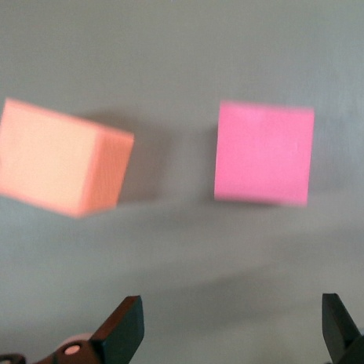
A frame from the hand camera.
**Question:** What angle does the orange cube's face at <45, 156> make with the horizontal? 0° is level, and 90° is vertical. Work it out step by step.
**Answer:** Normal (right, down, forward): x=-0.24, y=0.05, z=-0.97
Up: x=-0.25, y=0.04, z=-0.97
Result: 1 degree

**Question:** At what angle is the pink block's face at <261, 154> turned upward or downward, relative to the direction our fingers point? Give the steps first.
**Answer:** Normal (right, down, forward): x=-0.24, y=0.04, z=-0.97
Fingers: x=0.22, y=-0.09, z=0.97
Result: 3 degrees up

